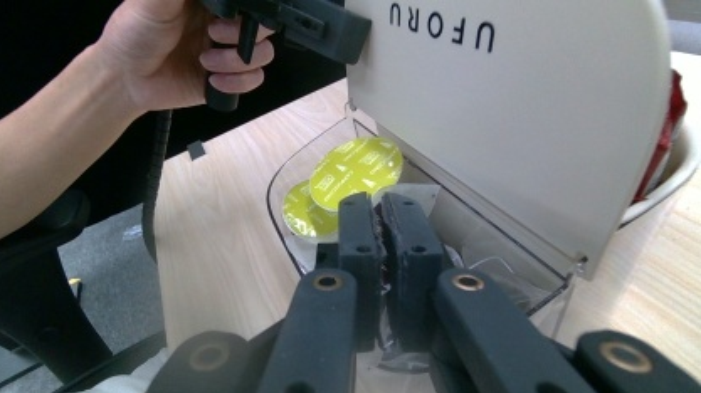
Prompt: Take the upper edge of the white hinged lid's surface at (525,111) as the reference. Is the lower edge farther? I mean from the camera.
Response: Yes

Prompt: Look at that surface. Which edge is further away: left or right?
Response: Left

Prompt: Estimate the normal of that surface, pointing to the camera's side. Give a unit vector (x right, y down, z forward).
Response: x=-0.88, y=0.32, z=-0.34

